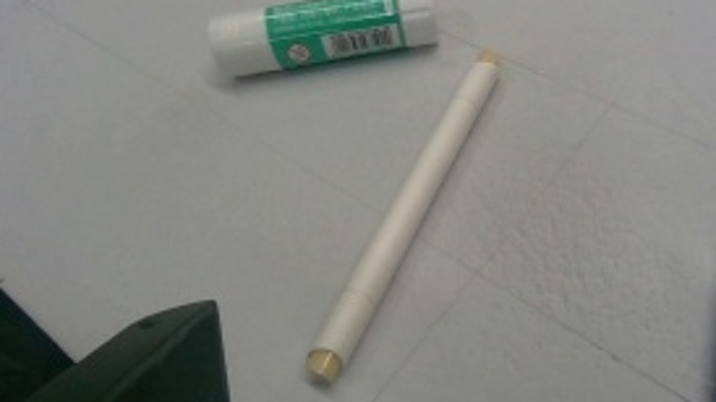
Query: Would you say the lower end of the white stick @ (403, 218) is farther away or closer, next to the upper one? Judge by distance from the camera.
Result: Closer
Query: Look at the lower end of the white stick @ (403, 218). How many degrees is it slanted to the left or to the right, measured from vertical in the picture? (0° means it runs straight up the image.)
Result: To the left by 29°
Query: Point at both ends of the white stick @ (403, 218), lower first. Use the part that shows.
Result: (315, 377) and (495, 54)
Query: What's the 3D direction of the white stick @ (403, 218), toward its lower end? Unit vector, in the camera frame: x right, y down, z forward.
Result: [-0.47, 0.77, -0.42]
